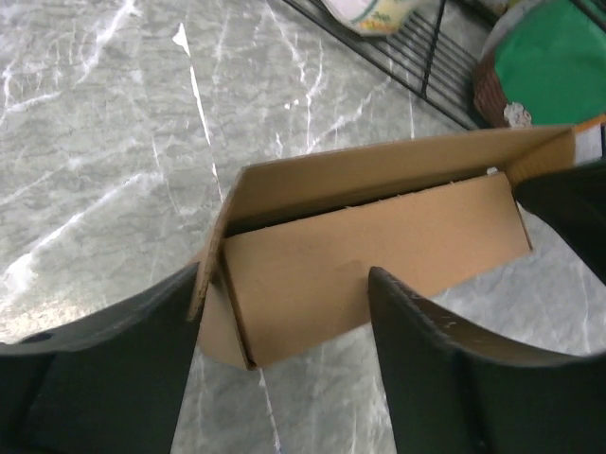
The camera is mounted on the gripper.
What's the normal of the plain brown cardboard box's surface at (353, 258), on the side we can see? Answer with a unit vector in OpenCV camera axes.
x=0.41, y=-0.20, z=-0.89

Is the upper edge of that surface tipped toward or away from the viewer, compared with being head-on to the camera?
away

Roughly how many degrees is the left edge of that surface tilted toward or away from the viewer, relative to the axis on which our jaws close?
toward by 24°

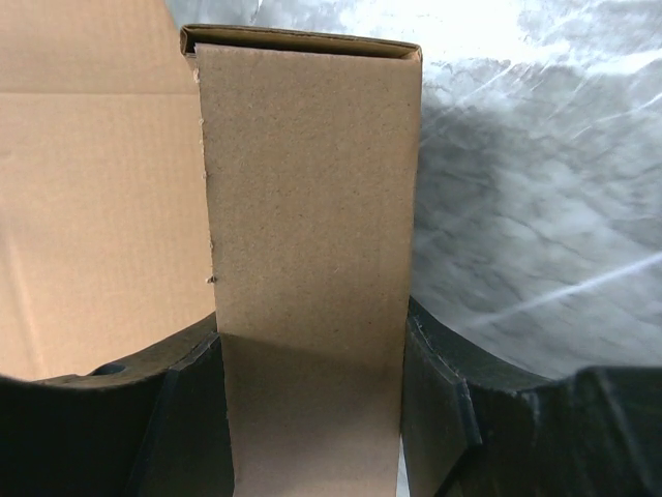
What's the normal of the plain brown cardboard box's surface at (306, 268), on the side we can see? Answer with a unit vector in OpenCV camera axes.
x=0.15, y=0.29, z=-0.94

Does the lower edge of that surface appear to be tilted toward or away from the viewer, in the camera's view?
away

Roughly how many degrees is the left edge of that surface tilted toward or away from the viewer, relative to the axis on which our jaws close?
toward by 10°

